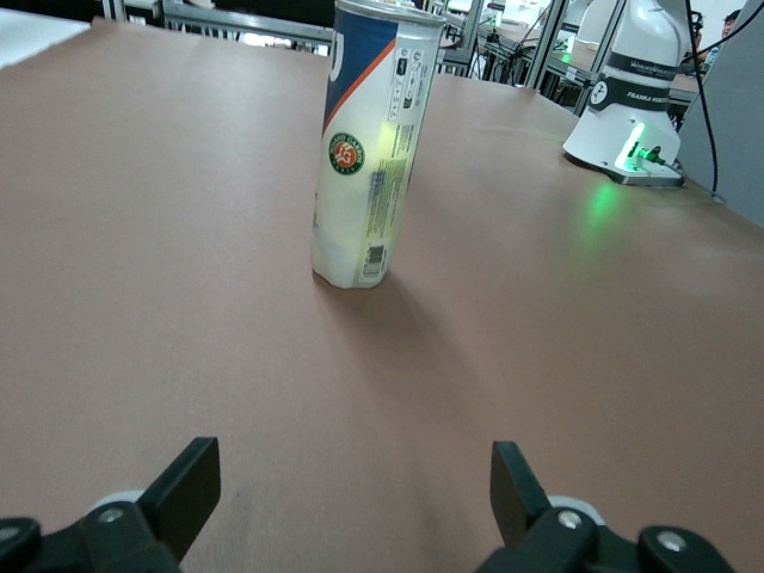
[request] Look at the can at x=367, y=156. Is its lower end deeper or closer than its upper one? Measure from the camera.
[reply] deeper
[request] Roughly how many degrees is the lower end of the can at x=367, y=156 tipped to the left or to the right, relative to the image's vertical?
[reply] 8 deg to the left
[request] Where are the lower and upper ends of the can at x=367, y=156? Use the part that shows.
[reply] x=348, y=288 and x=390, y=3
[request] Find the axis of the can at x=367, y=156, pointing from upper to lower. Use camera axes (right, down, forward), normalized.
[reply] [-0.16, 0.81, 0.56]
